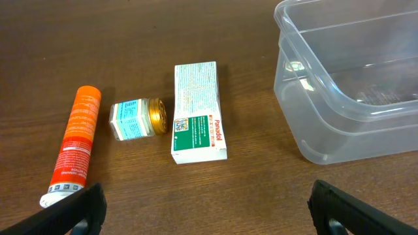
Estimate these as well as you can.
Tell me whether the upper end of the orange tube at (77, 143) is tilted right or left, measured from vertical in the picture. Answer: right
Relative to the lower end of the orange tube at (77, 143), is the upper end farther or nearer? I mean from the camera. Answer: farther
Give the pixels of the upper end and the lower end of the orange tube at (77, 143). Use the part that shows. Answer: (91, 86) and (61, 207)
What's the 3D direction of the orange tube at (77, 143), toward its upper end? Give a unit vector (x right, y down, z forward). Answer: [-0.15, -0.80, 0.58]
